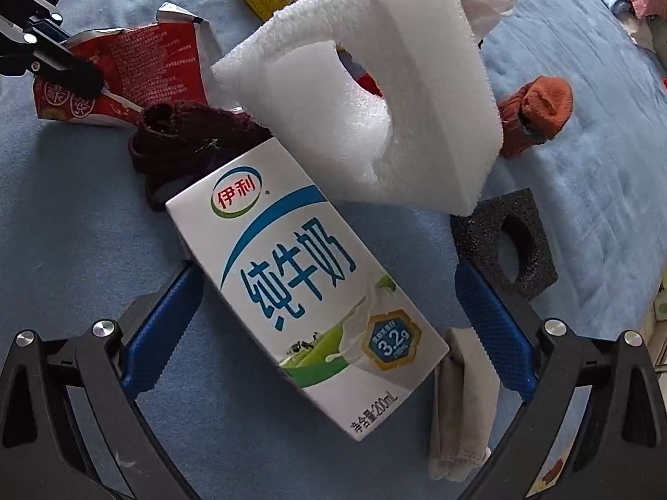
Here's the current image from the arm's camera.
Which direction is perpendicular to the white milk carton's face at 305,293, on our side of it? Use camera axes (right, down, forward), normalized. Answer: [0.30, -0.20, -0.93]
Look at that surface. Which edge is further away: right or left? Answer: the right edge
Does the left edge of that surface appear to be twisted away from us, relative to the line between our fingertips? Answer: no
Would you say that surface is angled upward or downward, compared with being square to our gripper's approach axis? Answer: upward
